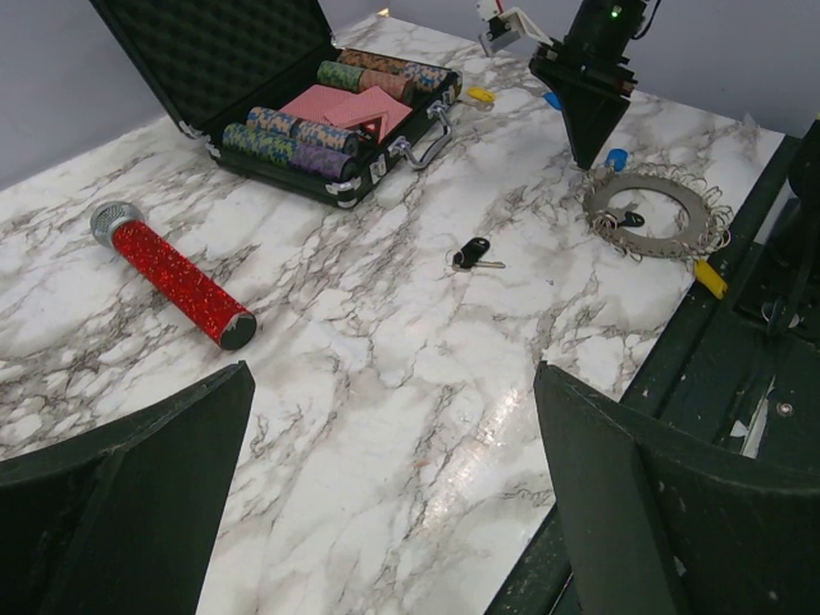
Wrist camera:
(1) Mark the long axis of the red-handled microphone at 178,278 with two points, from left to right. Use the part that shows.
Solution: 97,209 and 249,340
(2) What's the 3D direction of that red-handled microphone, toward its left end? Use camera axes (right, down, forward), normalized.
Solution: (-0.75, -0.51, 0.42)
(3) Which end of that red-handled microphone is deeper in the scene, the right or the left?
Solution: The left end
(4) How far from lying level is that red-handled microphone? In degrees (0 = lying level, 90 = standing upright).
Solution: 2 deg
